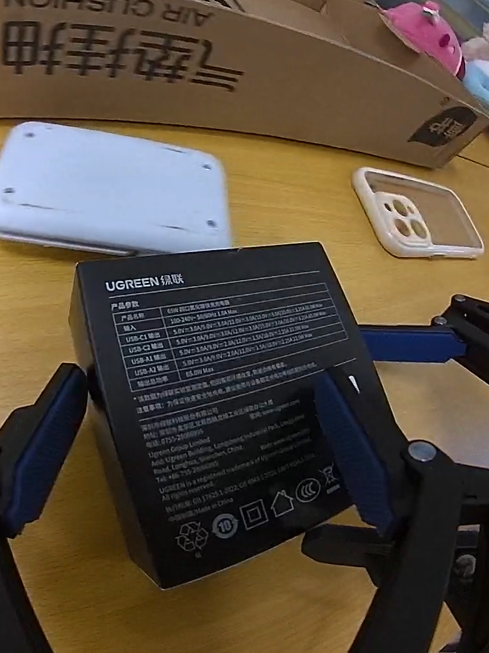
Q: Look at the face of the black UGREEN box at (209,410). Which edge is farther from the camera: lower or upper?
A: the upper edge
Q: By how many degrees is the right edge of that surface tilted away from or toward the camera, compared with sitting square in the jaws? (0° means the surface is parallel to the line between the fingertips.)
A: away from the camera by 20 degrees
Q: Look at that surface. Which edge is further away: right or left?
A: the right edge
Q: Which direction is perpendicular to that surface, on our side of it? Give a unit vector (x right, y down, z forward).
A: x=0.44, y=-0.33, z=-0.83
